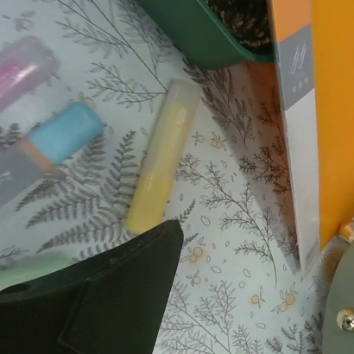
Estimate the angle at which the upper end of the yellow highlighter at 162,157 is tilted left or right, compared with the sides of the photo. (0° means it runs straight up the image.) 17 deg right
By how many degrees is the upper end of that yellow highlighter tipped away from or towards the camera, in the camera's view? 6 deg away
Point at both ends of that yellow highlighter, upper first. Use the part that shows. 186,80 and 138,234
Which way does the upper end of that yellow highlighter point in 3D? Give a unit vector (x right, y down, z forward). x=0.28, y=-0.96, z=0.06
